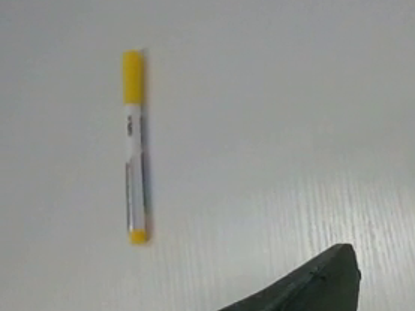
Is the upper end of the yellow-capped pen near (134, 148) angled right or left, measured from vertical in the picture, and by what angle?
left by 1°

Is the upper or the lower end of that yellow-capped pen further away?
upper

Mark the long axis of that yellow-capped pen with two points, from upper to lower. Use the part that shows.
(132, 51) and (137, 243)

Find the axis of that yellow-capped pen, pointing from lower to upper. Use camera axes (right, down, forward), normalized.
(-0.04, -0.93, 0.37)

